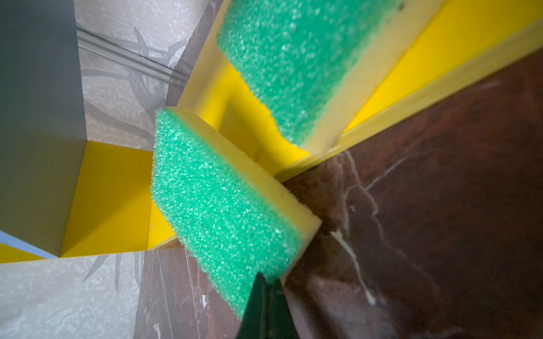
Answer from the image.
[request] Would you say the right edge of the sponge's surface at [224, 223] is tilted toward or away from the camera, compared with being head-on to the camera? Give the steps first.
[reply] Normal (right, down, forward): [-0.63, 0.11, -0.77]
Result: Toward.
